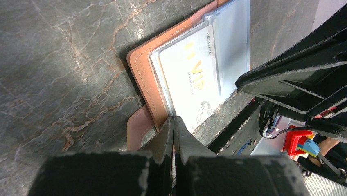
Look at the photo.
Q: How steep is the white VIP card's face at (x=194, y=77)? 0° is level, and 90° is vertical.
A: 1°
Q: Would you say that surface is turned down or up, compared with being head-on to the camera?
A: down
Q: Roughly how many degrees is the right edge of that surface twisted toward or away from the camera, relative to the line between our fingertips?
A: 45° away
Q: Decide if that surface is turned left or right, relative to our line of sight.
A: right
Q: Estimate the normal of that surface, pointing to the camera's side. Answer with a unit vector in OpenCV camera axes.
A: x=0.70, y=0.29, z=-0.65
